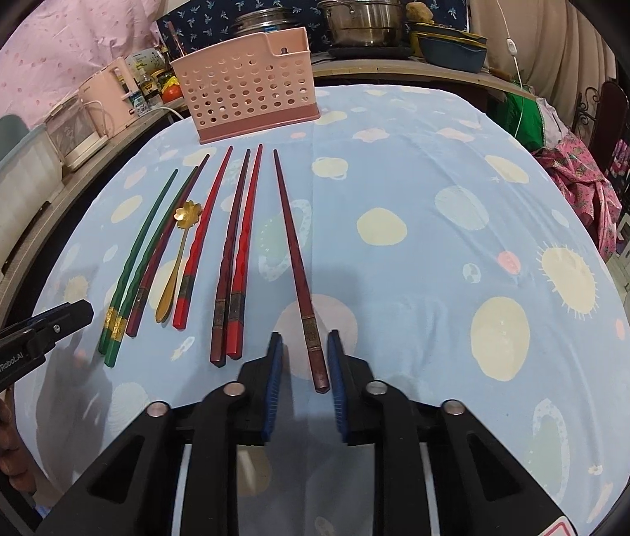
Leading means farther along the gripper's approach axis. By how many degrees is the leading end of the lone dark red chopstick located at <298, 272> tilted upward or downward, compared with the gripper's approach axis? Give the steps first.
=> Ends: upper <274, 150>; lower <323, 393>
Axis, lower to upper (right, down, forward): [-0.19, -0.78, 0.60]
Fingers: [-0.04, -0.22, 0.97]
Result: Up by 39°
